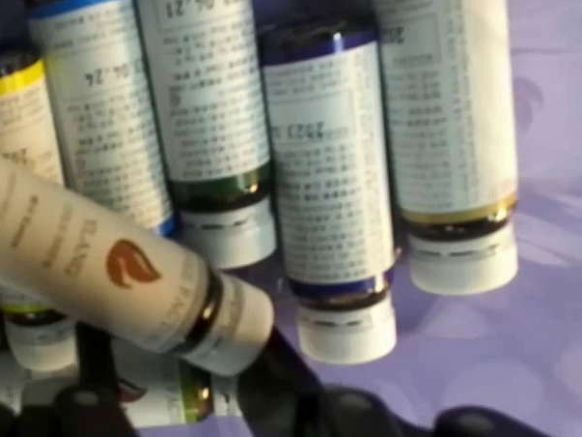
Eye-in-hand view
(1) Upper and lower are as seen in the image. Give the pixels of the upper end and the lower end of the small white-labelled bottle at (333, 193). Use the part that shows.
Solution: (319, 15) and (346, 364)
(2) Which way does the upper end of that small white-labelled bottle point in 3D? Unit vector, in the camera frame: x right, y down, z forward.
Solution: x=-0.10, y=-0.95, z=-0.31
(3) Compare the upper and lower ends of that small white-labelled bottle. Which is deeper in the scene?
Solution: Lower
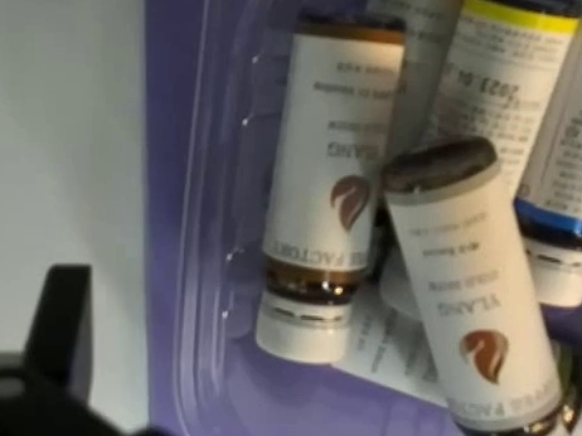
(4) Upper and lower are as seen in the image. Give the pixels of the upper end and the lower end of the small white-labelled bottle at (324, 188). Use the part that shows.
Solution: (355, 13) and (295, 361)
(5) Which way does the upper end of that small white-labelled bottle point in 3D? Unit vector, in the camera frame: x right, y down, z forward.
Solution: x=0.16, y=-0.96, z=-0.23
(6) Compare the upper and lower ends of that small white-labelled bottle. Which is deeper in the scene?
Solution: Lower
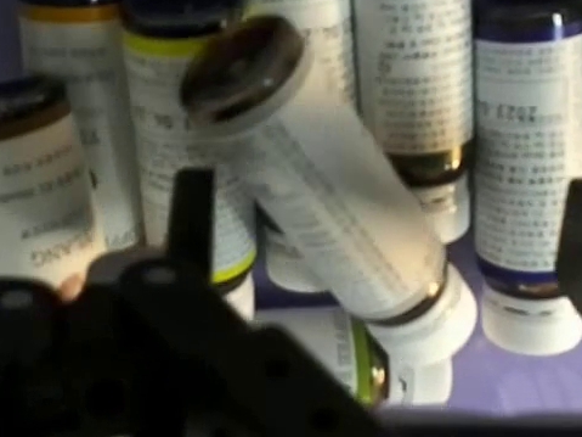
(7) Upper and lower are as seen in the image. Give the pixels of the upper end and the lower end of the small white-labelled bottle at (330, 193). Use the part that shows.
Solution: (214, 39) and (453, 355)
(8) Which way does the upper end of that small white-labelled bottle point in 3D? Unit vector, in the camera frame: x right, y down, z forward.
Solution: x=-0.53, y=-0.67, z=-0.52
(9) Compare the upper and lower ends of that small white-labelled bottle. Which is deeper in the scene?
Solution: Lower
